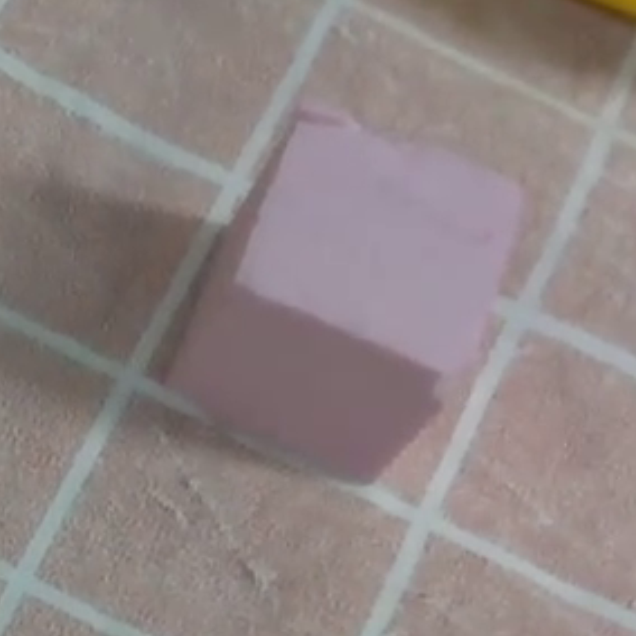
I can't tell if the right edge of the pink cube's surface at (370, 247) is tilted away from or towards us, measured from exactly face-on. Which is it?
away
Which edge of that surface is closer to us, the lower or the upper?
lower
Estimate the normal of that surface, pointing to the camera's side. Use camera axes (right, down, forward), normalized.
x=0.31, y=-0.47, z=-0.83
